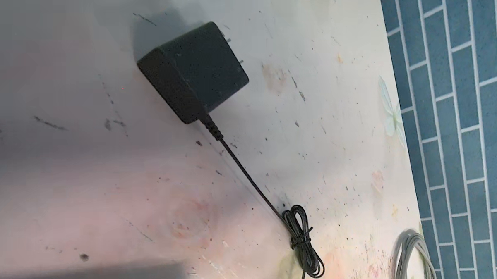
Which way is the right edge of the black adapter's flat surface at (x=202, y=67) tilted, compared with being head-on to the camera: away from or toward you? Away
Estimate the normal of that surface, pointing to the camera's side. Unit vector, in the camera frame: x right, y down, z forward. (0.62, -0.28, -0.74)
